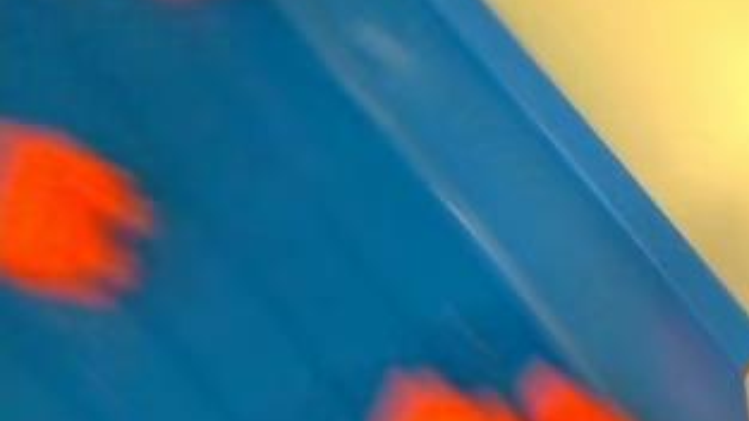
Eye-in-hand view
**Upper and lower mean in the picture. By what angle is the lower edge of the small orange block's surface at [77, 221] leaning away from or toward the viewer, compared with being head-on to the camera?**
toward the viewer by 30 degrees

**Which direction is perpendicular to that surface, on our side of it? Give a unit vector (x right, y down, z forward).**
(-0.01, -0.51, -0.86)

